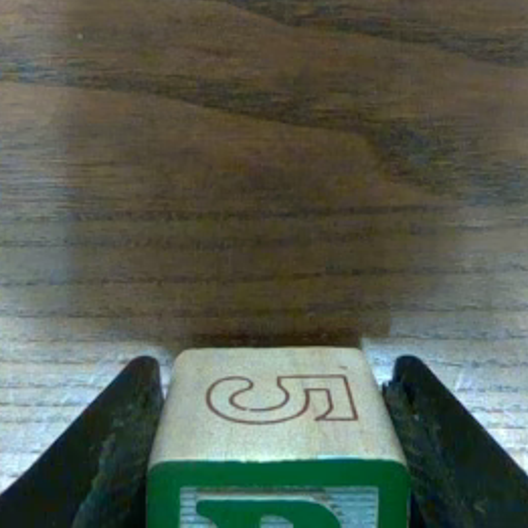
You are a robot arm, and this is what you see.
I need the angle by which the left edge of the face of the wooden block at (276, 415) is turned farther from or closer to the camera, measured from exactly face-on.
Farther by 2 degrees.

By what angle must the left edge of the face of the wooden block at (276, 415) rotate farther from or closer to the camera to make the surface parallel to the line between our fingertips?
Turn it closer to the camera by 2 degrees.

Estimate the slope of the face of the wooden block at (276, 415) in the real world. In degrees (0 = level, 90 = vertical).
89 degrees.

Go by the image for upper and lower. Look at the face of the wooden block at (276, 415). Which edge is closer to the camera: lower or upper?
Lower.

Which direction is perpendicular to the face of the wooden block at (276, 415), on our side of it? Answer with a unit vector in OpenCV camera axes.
[-0.03, -0.94, -0.34]

